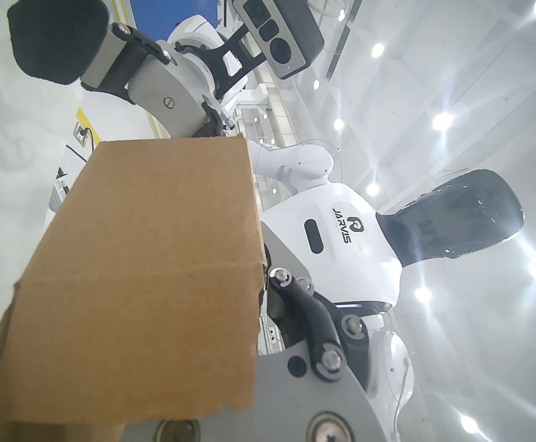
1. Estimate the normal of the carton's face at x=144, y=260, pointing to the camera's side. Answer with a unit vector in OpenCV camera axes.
[0.09, -0.62, -0.78]
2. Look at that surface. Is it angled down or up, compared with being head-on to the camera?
Up
